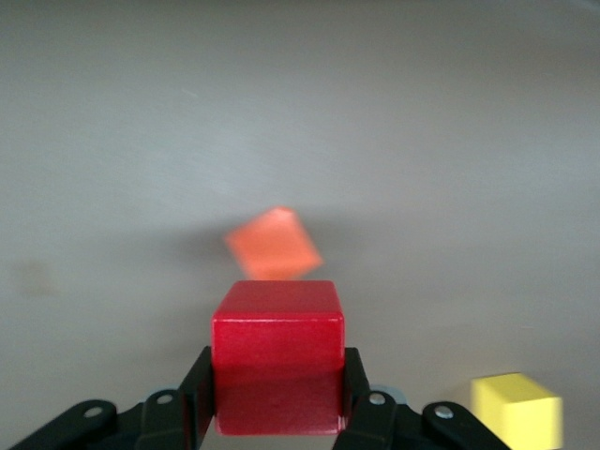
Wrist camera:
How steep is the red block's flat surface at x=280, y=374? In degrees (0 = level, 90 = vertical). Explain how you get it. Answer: Normal (right, down, forward): (0.00, 0.09, -1.00)
Up: (0.15, 0.07, -0.99)
Result: 9 degrees
